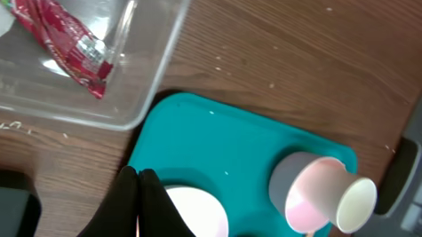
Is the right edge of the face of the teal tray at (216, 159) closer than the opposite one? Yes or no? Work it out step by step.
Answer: Normal (right, down, forward): (0.53, 0.33, -0.78)
Result: No.
